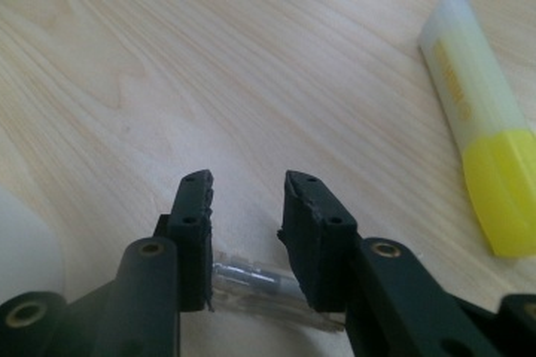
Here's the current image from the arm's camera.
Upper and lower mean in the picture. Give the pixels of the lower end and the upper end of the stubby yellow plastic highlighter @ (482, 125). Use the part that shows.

(527, 256) and (442, 1)

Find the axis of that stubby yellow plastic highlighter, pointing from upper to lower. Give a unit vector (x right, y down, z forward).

[-0.06, 0.87, -0.49]

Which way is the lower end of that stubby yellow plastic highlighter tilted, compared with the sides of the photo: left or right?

right

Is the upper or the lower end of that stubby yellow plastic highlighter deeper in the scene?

upper

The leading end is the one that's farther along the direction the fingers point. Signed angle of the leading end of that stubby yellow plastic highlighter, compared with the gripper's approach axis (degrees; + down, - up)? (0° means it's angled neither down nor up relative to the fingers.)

-43

